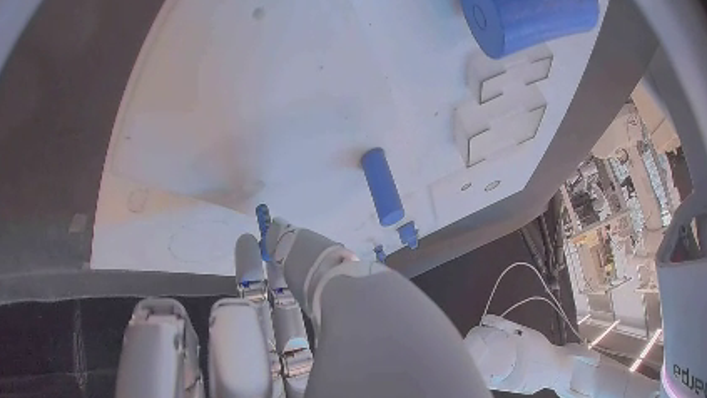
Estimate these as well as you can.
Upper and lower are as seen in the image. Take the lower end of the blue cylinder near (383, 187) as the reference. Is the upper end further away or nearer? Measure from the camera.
Further away.

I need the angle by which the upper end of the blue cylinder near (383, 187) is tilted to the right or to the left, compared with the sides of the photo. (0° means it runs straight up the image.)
20° left.

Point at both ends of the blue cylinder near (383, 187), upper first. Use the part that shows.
(369, 150) and (395, 224)

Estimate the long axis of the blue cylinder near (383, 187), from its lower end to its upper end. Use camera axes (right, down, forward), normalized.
(-0.29, -0.80, 0.52)

